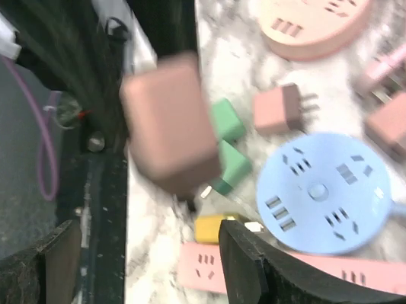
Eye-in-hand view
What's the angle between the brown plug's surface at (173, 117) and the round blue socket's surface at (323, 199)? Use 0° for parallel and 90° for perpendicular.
54 degrees
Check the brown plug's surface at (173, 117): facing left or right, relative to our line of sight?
right
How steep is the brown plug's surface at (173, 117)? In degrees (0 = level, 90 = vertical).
54 degrees
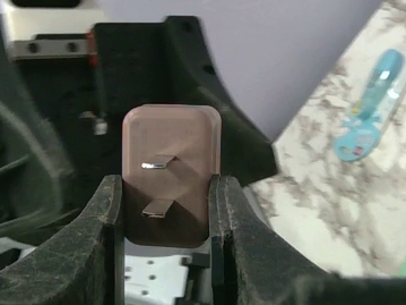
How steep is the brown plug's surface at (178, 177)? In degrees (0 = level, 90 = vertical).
64 degrees
